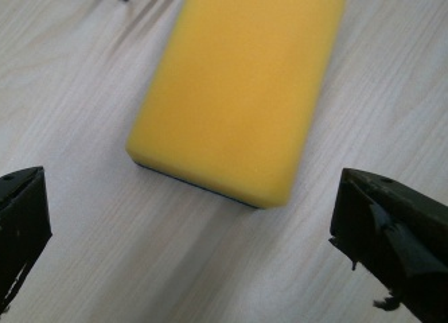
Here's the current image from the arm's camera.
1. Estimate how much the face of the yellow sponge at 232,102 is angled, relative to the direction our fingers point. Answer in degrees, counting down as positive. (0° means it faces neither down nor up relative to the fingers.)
-29
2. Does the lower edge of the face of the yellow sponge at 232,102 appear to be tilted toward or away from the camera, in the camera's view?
Toward the camera
